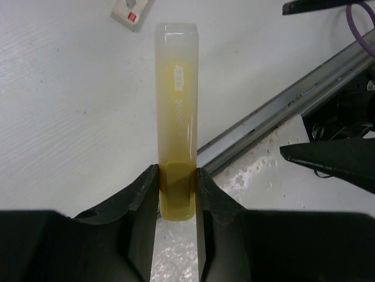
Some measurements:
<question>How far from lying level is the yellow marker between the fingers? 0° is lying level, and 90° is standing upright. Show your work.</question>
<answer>Ends: lower (176, 220); upper (177, 23)
Axis, upper to lower (right, down, forward): (-0.02, 0.97, 0.22)
Up: (0.39, 0.13, -0.91)
Result: 5 degrees.</answer>
